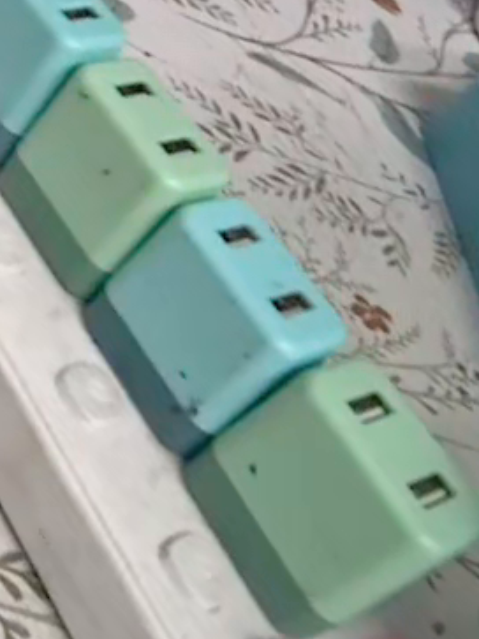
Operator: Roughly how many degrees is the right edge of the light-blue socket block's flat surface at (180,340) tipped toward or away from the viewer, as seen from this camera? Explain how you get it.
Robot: Normal (right, down, forward): x=-0.58, y=0.21, z=-0.79
Result: 39° toward
